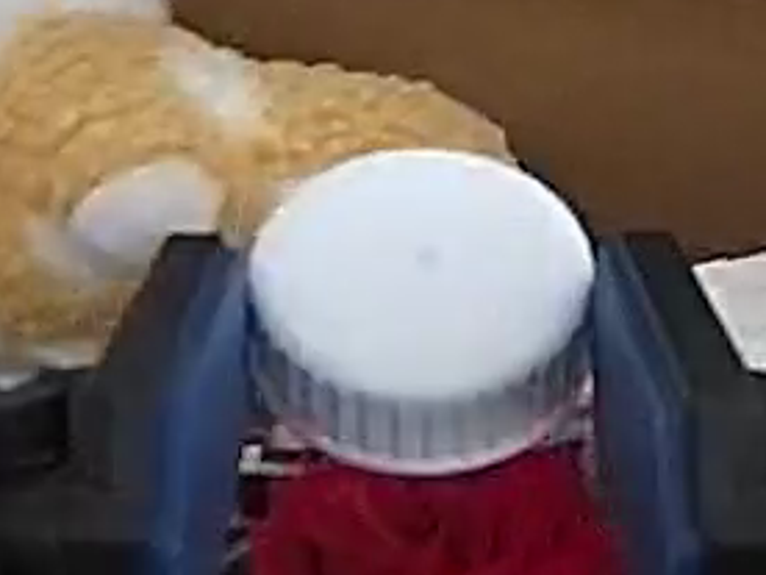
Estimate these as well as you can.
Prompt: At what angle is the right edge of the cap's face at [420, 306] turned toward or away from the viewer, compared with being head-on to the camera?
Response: toward the viewer by 3°

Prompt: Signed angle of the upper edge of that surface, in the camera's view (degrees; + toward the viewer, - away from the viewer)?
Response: -33

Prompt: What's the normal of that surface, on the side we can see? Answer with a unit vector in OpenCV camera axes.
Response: x=-0.05, y=-0.56, z=-0.83

